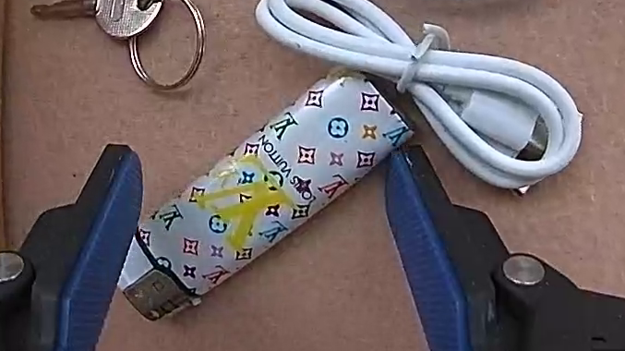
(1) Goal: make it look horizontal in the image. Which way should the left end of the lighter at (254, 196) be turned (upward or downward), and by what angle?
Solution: Turn it 39° upward
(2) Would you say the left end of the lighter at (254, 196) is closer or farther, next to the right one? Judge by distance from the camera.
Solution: Farther
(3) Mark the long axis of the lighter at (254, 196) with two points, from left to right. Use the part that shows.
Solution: (126, 296) and (378, 89)
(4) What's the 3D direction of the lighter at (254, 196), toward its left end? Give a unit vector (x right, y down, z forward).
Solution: x=-0.74, y=0.63, z=0.22
